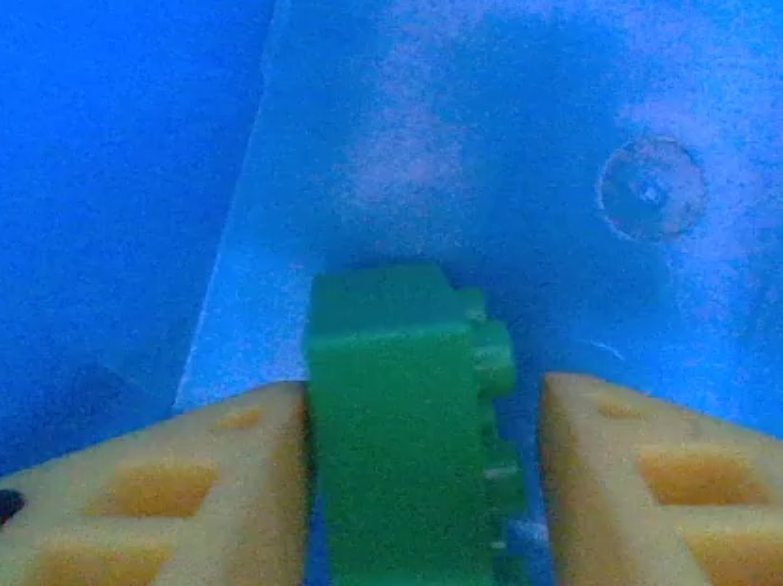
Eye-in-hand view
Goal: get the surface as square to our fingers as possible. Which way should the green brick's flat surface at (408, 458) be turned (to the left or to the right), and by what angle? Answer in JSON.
{"turn": "left", "degrees": 1}

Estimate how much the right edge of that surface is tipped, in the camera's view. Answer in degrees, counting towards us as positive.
0

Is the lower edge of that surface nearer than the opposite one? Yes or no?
no

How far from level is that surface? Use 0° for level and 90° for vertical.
8°

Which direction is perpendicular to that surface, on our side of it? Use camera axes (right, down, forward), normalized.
(-0.03, 0.27, -0.96)

